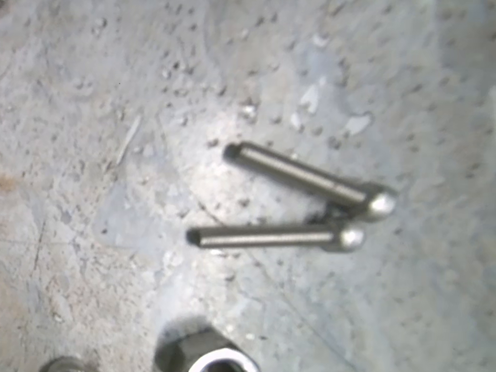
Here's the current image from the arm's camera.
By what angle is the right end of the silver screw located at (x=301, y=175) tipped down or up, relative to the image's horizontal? Down by 21°.
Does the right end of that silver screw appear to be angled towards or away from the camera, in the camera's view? Away.
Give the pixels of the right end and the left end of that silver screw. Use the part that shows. (x=392, y=211) and (x=227, y=146)
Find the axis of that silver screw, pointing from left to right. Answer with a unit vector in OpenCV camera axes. x=0.81, y=0.39, z=0.43
